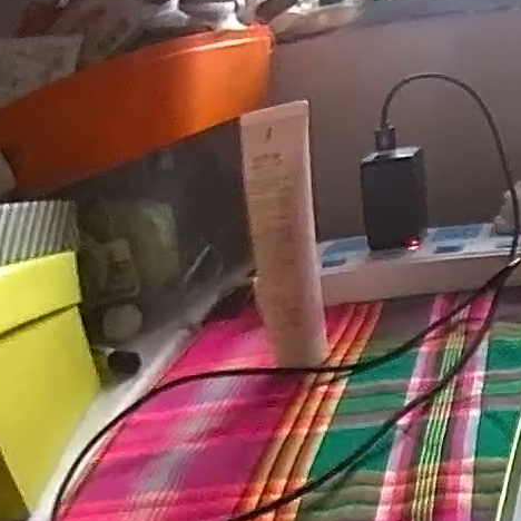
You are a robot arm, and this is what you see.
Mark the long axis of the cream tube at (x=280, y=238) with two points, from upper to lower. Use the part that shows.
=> (x=270, y=106) and (x=302, y=370)
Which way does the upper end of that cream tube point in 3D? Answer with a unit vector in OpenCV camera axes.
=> [-0.21, -0.97, -0.16]
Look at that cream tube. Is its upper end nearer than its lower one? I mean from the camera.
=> Yes.
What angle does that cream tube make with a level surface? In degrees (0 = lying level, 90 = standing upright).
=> 84°.
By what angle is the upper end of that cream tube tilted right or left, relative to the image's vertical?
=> 7° left.
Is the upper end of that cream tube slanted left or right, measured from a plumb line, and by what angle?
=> 2° right.
